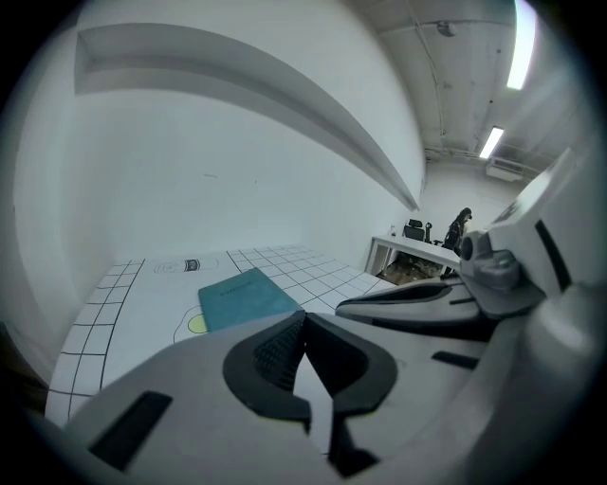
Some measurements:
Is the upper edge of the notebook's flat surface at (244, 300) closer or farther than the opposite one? farther
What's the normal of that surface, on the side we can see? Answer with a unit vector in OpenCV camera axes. (-0.03, -0.91, -0.41)
